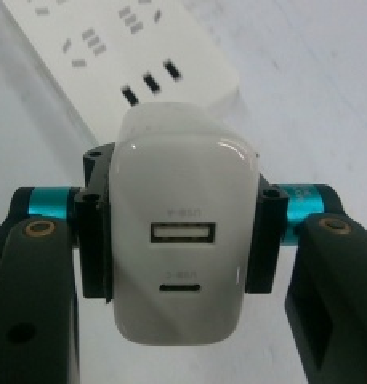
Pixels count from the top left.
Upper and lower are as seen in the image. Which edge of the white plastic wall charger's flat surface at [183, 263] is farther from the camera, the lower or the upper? the lower edge
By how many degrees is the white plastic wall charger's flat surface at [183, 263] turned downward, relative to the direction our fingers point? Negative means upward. 2
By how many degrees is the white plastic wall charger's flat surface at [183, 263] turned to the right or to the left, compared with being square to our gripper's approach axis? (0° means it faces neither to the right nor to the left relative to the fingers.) 1 degree to the left
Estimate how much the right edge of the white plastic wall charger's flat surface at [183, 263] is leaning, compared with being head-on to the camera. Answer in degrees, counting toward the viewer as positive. -6
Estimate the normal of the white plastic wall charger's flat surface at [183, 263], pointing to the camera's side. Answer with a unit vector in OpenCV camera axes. (0.10, 0.34, -0.93)
